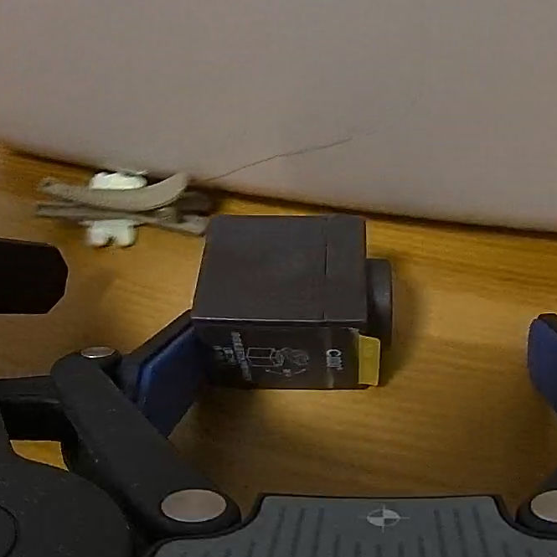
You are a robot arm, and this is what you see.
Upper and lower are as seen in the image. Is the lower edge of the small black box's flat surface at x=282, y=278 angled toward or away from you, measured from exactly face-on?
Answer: toward
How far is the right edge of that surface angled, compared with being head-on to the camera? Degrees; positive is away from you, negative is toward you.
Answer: -4
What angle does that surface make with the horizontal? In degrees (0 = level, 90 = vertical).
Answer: 3 degrees
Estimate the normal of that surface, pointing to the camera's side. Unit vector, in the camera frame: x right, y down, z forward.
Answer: (-0.06, -0.66, -0.75)
